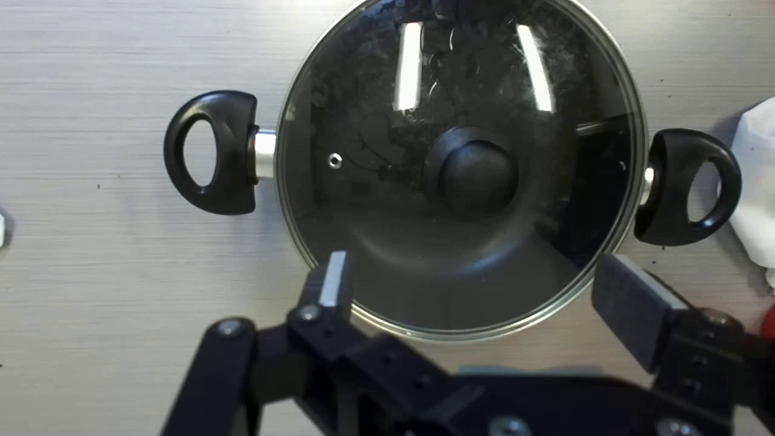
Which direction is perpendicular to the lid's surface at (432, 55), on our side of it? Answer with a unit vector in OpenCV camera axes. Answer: (-0.05, 0.26, -0.96)
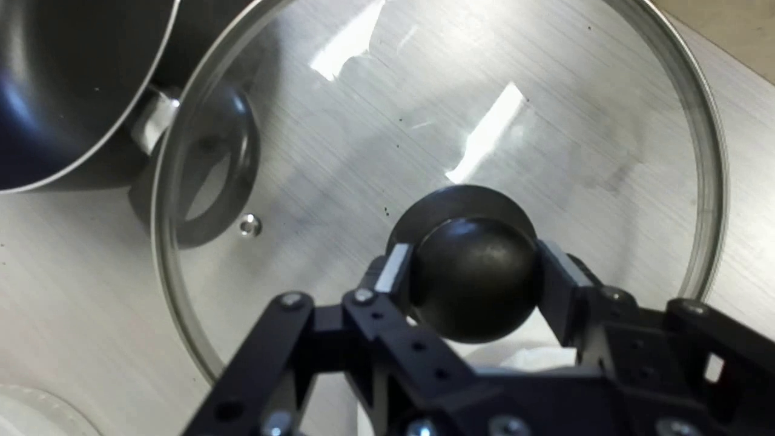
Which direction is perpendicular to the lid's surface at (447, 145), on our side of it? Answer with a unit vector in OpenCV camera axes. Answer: (-0.24, 0.06, -0.97)
